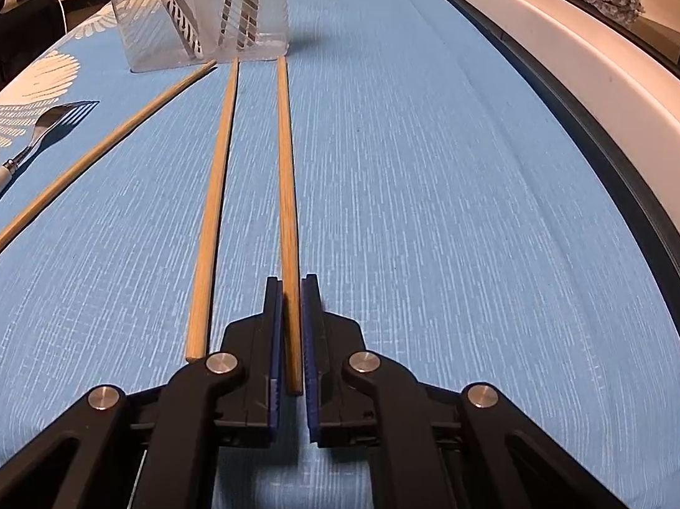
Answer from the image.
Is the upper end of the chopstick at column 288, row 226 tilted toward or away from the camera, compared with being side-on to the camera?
away from the camera

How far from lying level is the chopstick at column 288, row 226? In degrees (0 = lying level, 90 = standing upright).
1°

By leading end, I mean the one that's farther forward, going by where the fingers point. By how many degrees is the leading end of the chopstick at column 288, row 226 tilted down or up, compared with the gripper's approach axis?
27° up

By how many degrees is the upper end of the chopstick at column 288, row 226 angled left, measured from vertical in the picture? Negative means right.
3

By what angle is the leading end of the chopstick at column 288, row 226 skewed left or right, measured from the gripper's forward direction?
2° left

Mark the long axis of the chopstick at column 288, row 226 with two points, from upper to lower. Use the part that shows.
column 281, row 56 and column 296, row 395

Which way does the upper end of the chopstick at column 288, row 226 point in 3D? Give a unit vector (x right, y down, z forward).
(-0.12, -0.77, 0.63)

